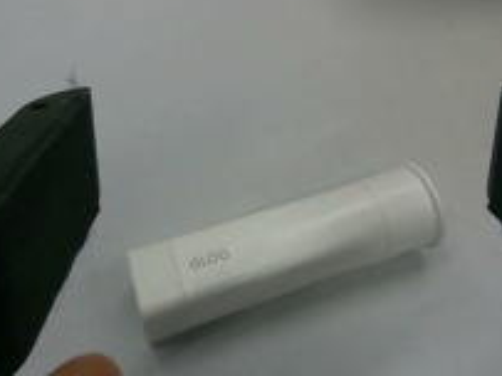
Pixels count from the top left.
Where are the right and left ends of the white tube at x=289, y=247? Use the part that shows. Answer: x=437, y=196 and x=138, y=299
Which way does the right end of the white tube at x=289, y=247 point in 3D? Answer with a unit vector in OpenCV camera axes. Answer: x=0.94, y=-0.28, z=0.21
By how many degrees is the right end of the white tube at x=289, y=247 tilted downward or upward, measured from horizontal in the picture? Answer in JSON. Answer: {"direction": "up", "degrees": 19}
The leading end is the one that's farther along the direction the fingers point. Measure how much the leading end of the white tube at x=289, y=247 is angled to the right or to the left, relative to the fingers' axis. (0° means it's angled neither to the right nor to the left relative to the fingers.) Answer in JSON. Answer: {"direction": "right", "degrees": 71}
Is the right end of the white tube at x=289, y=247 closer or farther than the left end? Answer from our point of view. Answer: farther
